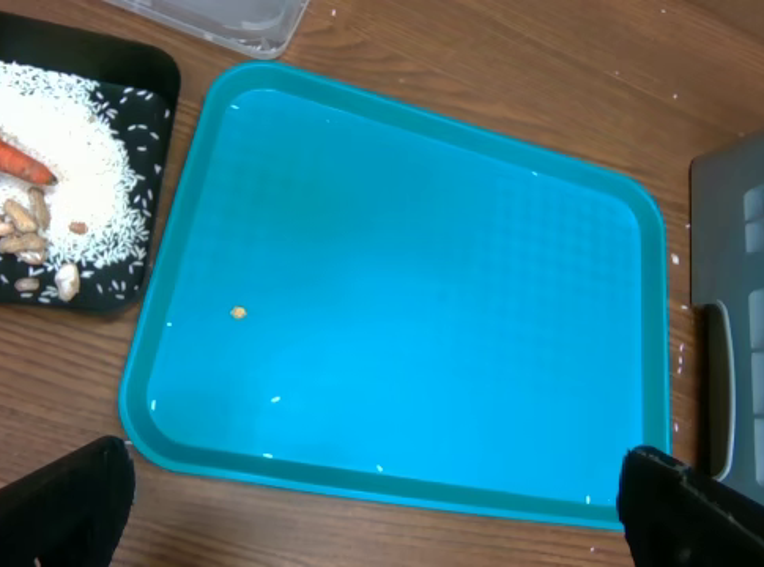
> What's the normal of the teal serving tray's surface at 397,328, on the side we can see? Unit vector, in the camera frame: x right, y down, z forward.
x=0.29, y=-0.25, z=-0.92
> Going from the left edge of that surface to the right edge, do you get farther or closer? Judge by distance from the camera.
Farther.
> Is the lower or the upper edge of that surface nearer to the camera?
Lower.
